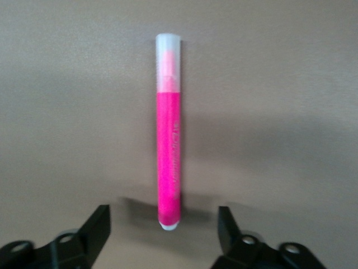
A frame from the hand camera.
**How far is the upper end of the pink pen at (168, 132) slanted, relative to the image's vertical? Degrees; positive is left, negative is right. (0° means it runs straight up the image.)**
1

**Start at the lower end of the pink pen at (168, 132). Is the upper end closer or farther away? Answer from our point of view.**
closer

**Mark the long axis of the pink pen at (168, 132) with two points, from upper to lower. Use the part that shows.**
(167, 33) and (170, 230)

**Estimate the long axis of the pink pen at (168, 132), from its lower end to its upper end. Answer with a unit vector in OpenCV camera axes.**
x=-0.01, y=-0.99, z=-0.16

